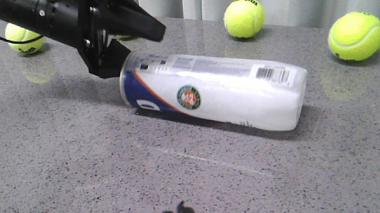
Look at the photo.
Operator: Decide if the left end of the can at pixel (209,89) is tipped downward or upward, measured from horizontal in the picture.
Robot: up
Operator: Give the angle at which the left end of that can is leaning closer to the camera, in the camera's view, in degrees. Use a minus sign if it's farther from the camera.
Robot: -18
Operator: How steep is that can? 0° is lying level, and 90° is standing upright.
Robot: 3 degrees
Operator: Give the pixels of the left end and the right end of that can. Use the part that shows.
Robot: (121,73) and (302,105)
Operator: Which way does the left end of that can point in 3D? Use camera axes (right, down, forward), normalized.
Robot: [-0.92, -0.19, 0.33]
